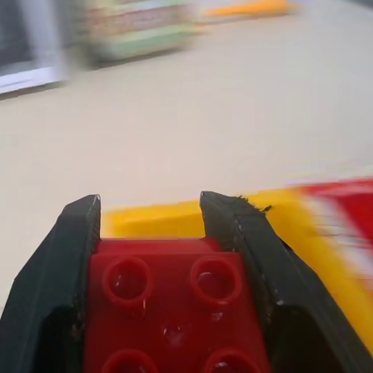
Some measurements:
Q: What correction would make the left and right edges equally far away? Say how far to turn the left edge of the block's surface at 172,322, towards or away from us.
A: turn it away from us by 6 deg
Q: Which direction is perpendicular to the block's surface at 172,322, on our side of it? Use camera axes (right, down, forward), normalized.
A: (0.13, -0.42, -0.90)
